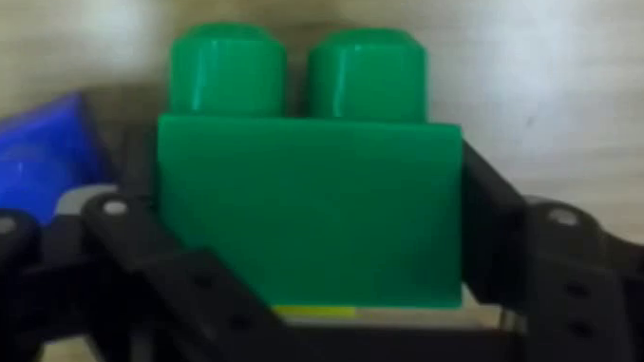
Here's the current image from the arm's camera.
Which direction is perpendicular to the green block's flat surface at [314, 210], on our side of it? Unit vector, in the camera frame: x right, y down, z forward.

x=0.24, y=0.09, z=-0.97

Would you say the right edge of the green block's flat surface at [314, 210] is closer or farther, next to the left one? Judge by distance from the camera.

Farther

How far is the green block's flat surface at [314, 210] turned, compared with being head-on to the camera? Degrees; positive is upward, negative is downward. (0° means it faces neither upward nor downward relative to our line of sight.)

-8

